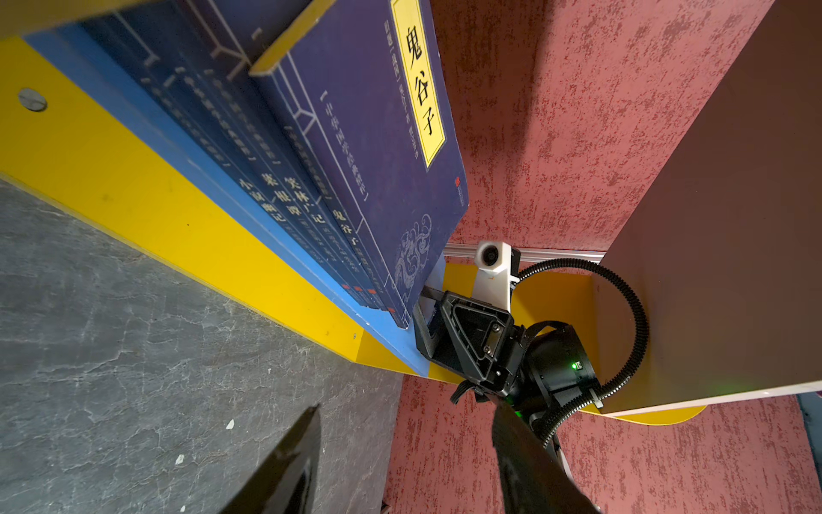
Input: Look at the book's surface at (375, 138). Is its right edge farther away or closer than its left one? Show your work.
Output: Normal (right, down, forward): (0.84, 0.28, -0.46)
Result: farther away
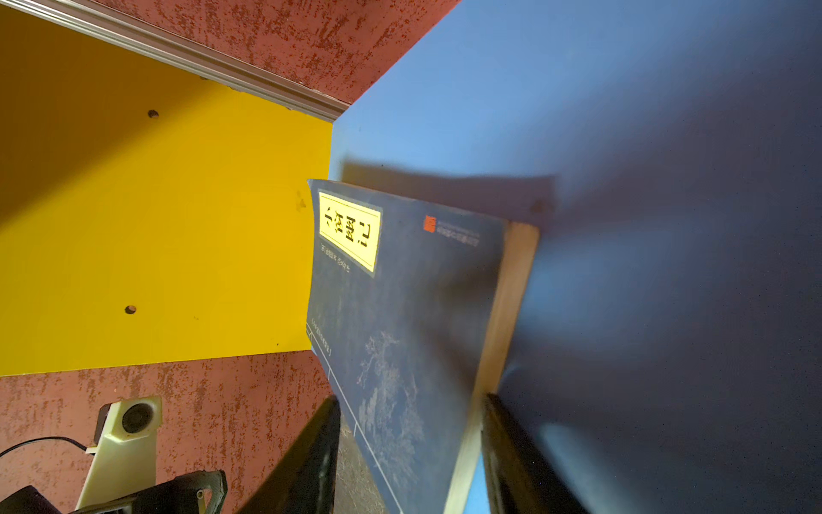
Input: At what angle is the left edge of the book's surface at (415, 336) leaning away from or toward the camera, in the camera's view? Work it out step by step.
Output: Normal (right, down, forward): (-0.82, -0.05, -0.56)
Result: away by 55 degrees
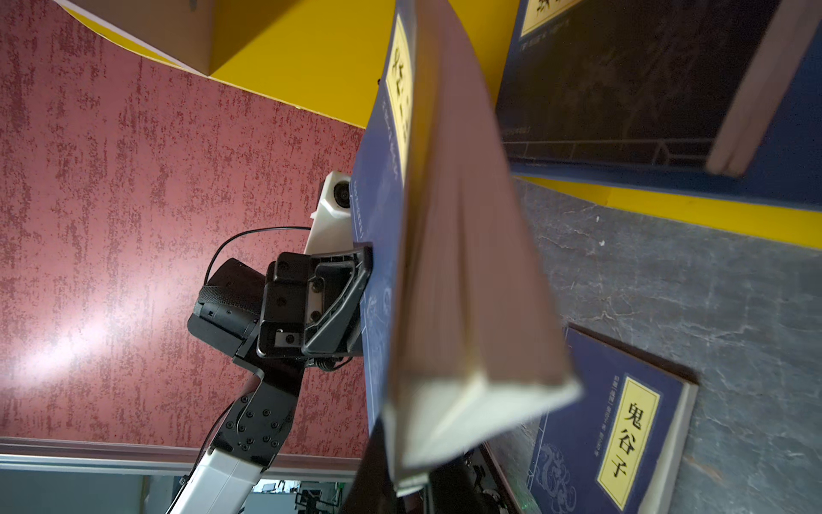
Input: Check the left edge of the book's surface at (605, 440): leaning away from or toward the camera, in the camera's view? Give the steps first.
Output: Normal (right, down, forward): (-0.96, -0.24, -0.13)
Result: away
